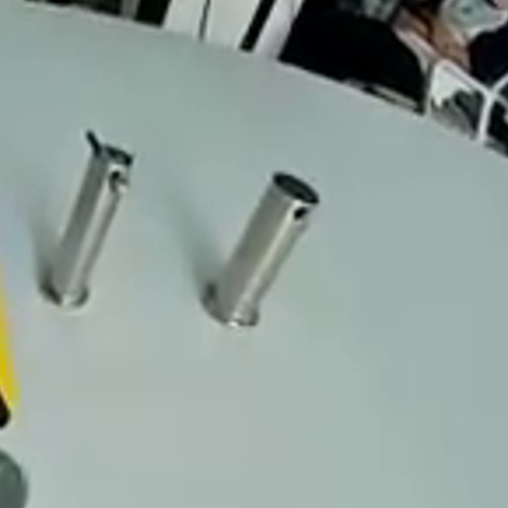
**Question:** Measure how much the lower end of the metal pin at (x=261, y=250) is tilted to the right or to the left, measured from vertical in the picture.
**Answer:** Left by 30°.

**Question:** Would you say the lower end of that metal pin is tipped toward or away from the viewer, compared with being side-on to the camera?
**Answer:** Away.

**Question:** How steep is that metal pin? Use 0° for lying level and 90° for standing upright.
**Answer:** 88°.

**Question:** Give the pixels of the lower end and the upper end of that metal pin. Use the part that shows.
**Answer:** (x=220, y=320) and (x=301, y=180)

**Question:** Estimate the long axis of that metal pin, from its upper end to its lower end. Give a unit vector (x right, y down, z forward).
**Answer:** [-0.45, 0.77, 0.45]

